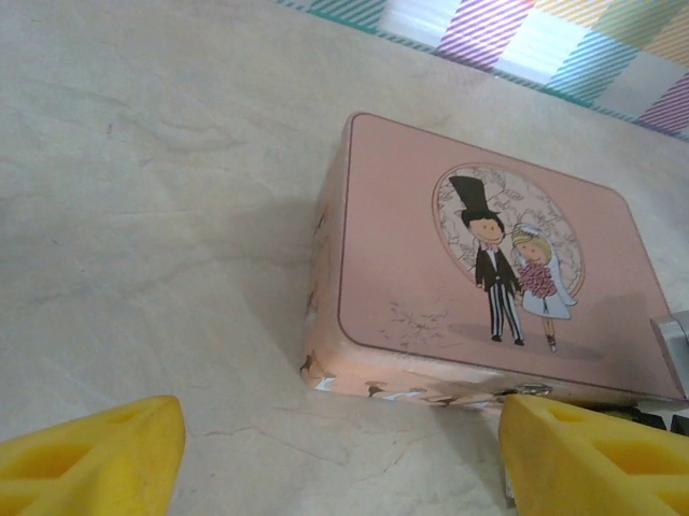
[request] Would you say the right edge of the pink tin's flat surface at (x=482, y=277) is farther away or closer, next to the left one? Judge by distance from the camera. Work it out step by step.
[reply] Normal (right, down, forward): x=0.31, y=-0.49, z=-0.81
Result: farther away
